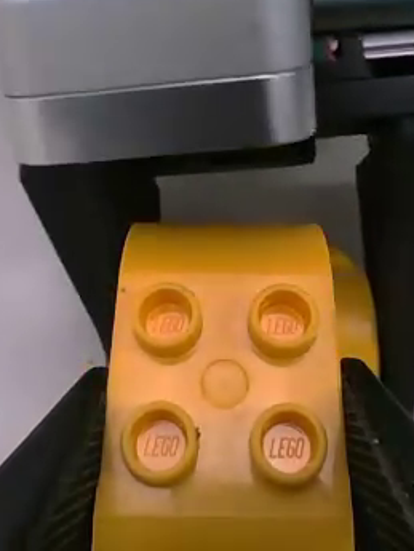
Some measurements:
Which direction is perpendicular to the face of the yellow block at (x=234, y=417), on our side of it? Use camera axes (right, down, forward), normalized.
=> [-0.07, -0.41, -0.91]
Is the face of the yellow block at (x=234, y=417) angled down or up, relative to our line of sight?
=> Up
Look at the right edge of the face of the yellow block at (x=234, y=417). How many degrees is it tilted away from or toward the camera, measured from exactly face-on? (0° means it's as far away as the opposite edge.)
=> 2° toward the camera
